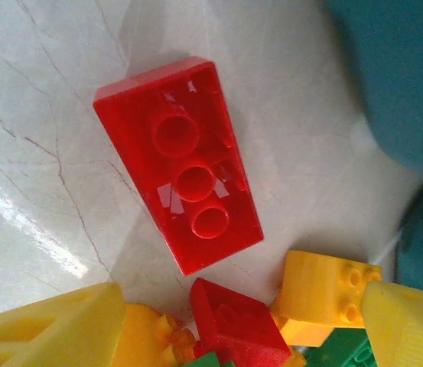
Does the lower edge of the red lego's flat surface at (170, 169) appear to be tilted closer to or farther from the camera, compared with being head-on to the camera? farther
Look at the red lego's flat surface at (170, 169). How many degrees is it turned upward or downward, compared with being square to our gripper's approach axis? down by 1 deg
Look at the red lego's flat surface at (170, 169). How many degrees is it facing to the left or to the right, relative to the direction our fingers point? right by 24 deg
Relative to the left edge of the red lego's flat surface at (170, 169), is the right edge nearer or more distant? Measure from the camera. more distant
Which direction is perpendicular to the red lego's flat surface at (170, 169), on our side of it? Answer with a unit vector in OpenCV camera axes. x=0.33, y=0.41, z=-0.85
